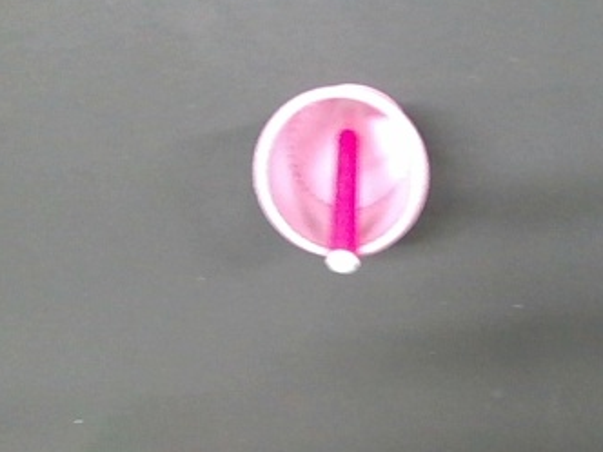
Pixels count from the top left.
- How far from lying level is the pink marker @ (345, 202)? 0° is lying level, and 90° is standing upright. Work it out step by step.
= Ends: upper (349, 129); lower (342, 272)
Axis, lower to upper (right, down, forward): x=0.07, y=-0.70, z=0.71
Up: x=-0.12, y=0.24, z=-0.96
Result: 59°
